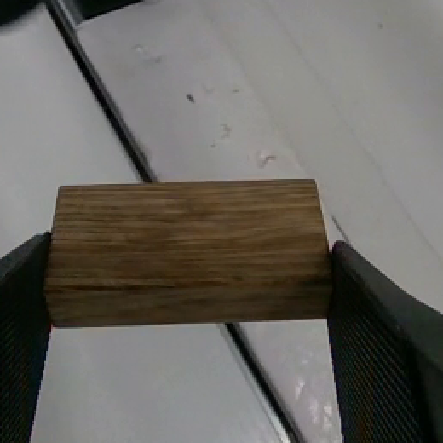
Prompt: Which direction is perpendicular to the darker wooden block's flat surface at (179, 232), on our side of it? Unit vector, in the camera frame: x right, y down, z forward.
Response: [0.01, -0.64, -0.77]

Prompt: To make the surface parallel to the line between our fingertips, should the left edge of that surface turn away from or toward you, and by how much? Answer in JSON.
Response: {"turn": "none", "degrees": 0}

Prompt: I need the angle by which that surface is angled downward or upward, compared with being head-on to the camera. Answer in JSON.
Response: {"direction": "up", "degrees": 39}

